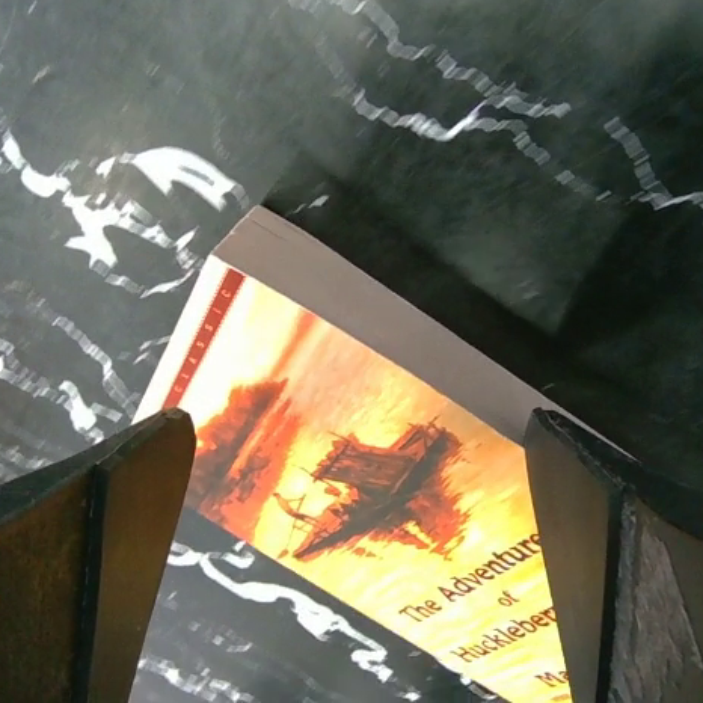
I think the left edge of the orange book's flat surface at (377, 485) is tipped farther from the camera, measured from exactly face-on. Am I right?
yes
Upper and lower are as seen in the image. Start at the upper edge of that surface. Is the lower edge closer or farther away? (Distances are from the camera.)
farther away
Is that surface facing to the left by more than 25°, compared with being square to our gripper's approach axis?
no
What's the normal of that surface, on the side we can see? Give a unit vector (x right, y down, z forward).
[-0.28, 0.59, -0.76]
